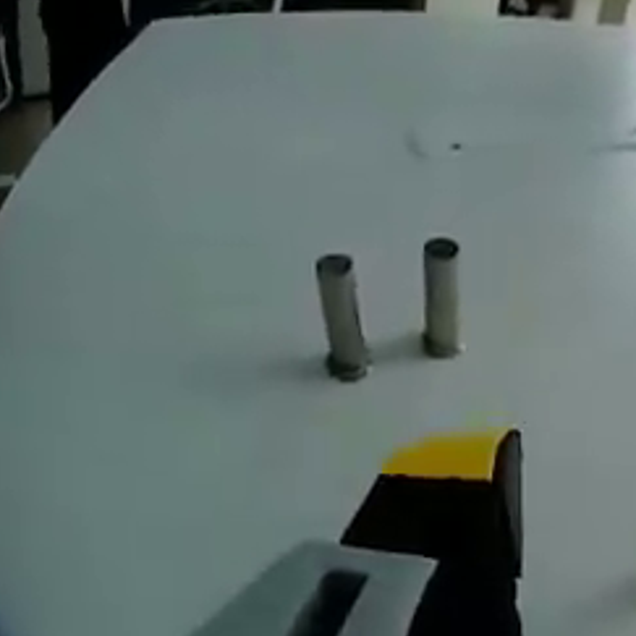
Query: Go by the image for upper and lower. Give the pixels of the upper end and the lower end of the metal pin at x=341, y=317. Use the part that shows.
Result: x=332, y=254 and x=353, y=379
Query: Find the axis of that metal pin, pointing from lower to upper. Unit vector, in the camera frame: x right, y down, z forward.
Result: [-0.14, -0.77, -0.62]
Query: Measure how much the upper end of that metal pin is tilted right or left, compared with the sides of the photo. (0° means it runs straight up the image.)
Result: Left by 10 degrees
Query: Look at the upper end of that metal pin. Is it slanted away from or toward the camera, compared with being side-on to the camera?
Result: Toward
